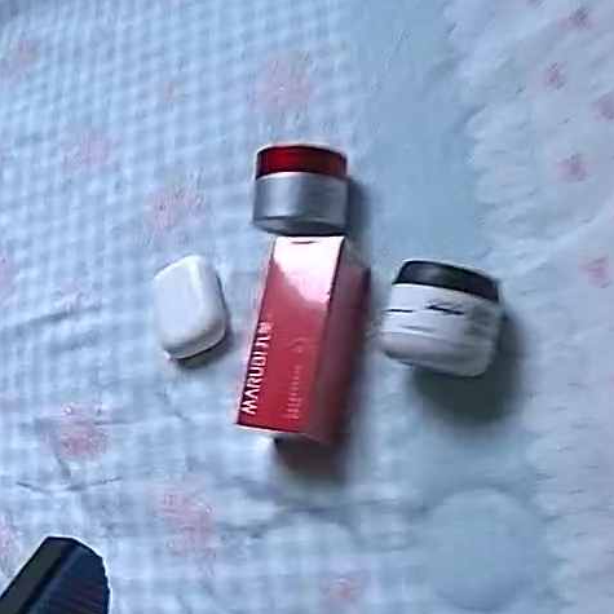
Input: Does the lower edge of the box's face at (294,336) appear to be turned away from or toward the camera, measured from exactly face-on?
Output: toward
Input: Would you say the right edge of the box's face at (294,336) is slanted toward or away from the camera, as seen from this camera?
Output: toward
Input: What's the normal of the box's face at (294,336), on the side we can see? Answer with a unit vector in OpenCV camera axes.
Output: (-0.41, -0.32, -0.85)
